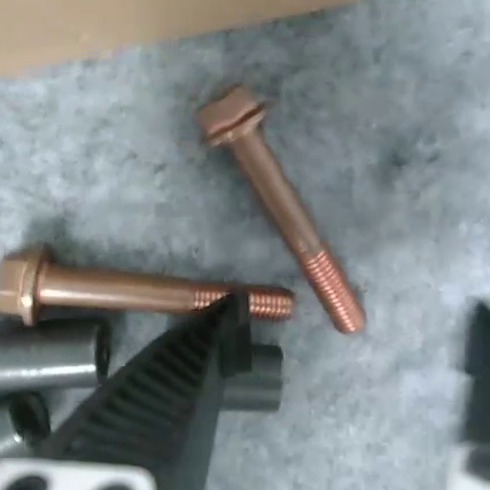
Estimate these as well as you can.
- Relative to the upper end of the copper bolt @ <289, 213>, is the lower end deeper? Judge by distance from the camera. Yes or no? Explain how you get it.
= Ends: lower <357, 330>; upper <221, 96>
Axis, upper to lower (right, down, forward): [0.51, 0.83, 0.21]
Result: Yes
